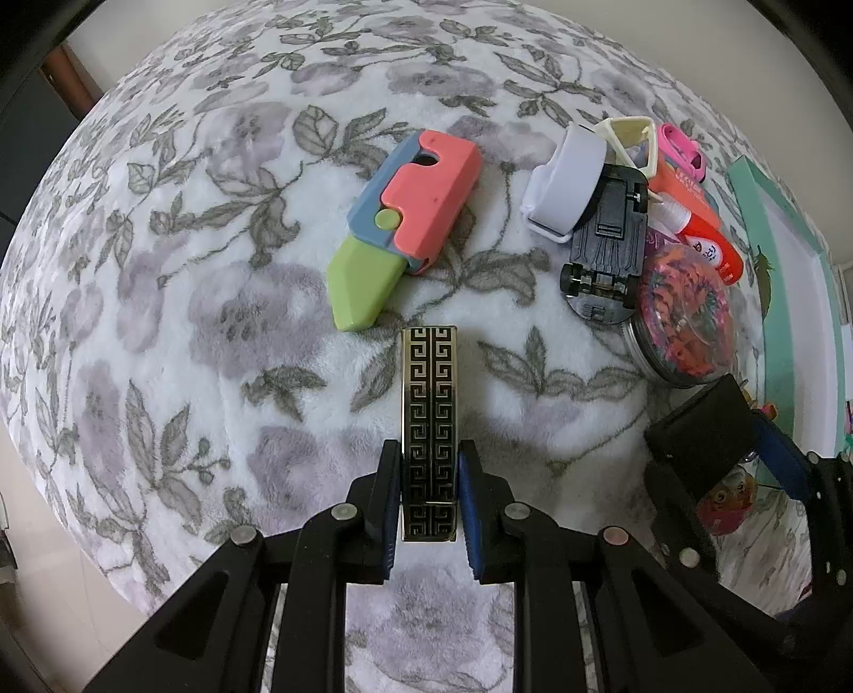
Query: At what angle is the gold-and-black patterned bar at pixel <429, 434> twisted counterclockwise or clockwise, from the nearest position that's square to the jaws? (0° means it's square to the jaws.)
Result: counterclockwise by 1°
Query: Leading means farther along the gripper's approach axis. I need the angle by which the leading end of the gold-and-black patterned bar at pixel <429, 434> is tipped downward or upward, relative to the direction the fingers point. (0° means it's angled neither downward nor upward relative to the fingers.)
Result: upward by 65°
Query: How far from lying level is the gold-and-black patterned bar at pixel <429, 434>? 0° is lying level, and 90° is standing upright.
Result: 2°
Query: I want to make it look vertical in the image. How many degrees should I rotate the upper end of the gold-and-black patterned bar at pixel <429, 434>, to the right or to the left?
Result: turn it to the right by 1°
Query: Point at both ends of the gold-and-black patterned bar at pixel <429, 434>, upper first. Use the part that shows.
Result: <428, 325> and <430, 542>
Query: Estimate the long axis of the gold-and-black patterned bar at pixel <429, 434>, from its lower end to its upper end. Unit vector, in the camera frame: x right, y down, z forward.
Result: x=-0.01, y=-0.98, z=0.22
